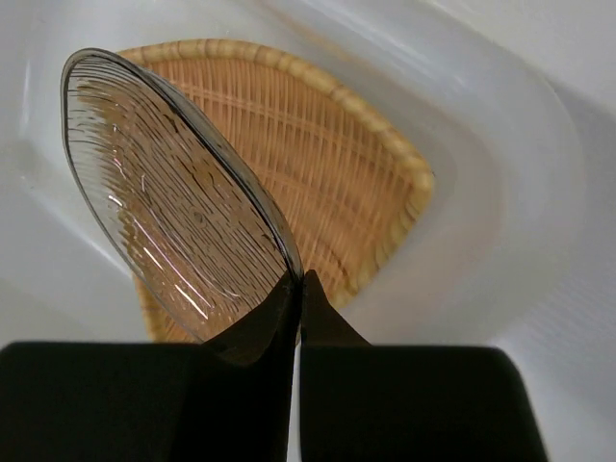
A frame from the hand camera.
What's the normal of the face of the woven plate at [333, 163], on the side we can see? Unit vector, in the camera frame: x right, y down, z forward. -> (-0.57, 0.28, -0.77)
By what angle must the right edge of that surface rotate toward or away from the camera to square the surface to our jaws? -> Turn it 33° away from the camera.
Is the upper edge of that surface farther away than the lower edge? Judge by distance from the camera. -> No.
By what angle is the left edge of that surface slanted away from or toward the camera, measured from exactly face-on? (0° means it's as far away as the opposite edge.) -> 31° away.
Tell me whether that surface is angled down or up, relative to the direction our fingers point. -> Up.
